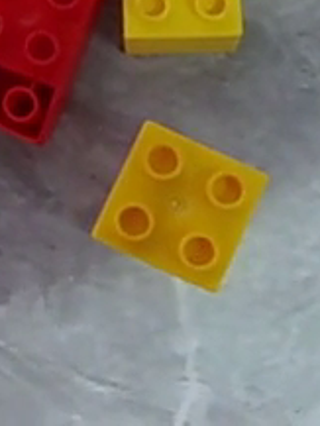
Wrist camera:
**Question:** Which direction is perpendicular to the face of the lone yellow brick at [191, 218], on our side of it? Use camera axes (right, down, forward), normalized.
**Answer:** x=0.05, y=-0.02, z=-1.00

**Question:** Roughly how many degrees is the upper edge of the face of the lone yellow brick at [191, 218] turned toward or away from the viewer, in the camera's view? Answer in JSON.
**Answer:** {"direction": "away", "degrees": 1}

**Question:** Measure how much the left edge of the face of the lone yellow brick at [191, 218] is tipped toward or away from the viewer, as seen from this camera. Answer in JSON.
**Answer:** {"direction": "toward", "degrees": 5}

